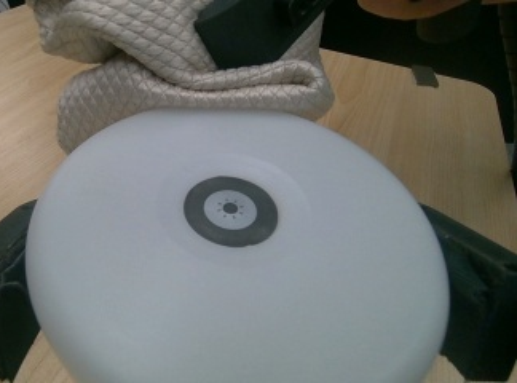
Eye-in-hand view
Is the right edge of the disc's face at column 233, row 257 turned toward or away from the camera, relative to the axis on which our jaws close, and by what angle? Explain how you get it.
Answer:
Normal (right, down, forward): (0.18, -0.71, -0.68)
Line between the fingertips: (0.97, 0.00, 0.22)
Result: away by 1°
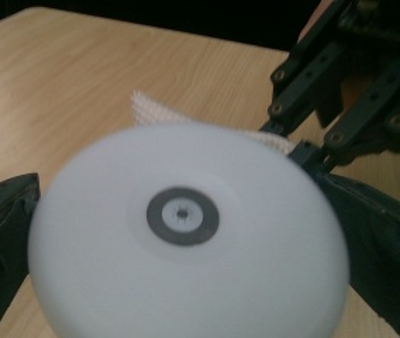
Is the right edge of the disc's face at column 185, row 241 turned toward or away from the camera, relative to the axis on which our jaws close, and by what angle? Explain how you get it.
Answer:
Normal (right, down, forward): (0.09, -0.65, -0.76)
Line between the fingertips: (0.98, 0.00, 0.18)
Result: toward by 3°
